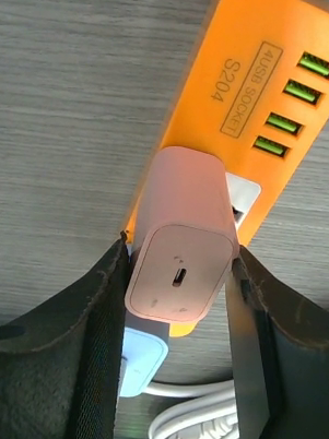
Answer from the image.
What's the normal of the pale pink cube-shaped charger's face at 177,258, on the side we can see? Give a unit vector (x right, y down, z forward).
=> (-0.02, 0.58, -0.81)
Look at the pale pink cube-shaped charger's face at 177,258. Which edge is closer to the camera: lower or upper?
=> upper
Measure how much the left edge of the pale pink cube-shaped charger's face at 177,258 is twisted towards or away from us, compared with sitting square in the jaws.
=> towards by 1 degree
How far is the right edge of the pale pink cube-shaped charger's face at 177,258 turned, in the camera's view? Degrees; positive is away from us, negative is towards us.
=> 0
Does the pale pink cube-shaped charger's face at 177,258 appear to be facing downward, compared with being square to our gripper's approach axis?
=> no
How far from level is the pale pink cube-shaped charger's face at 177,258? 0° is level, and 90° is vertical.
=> 5 degrees
